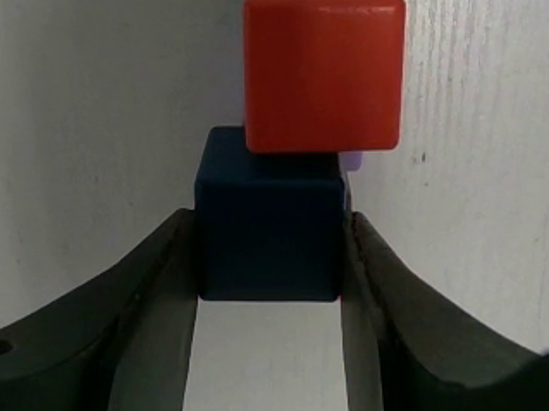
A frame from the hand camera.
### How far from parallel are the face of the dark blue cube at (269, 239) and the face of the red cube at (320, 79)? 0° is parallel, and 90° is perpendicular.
2°.

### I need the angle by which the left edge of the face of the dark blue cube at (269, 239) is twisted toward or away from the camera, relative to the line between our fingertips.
Toward by 2°.

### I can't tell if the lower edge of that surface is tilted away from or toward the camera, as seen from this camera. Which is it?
Away.

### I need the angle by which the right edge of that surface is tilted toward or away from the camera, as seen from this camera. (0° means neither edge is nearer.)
Toward by 1°.

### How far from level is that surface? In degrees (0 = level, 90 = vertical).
2°.

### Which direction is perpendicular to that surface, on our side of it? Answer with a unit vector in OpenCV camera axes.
(-0.01, 0.41, -0.91)

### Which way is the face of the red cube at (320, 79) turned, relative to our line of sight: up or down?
Down.

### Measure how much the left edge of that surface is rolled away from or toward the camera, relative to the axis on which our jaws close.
Toward by 1°.

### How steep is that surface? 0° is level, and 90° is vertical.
3°.

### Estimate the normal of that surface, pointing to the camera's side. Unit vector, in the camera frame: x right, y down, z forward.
(-0.02, 0.38, -0.92)

